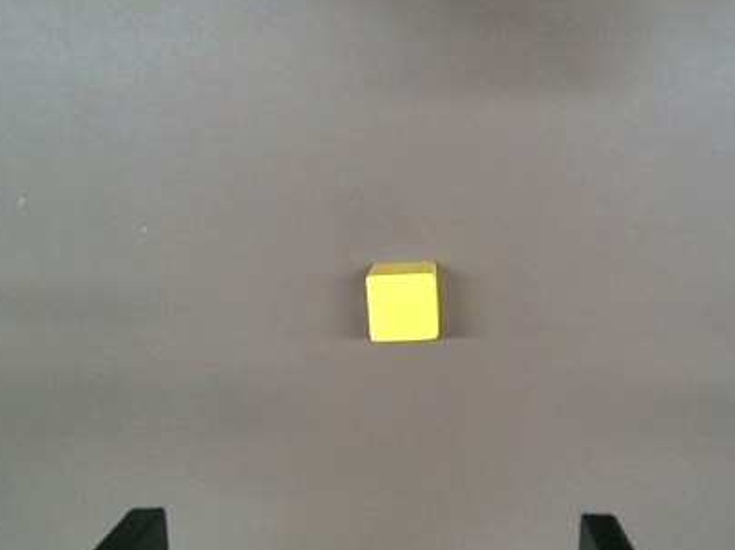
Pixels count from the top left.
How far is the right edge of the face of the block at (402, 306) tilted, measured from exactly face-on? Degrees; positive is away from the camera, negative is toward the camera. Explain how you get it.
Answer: Normal (right, down, forward): x=-0.10, y=0.17, z=-0.98
Result: -3
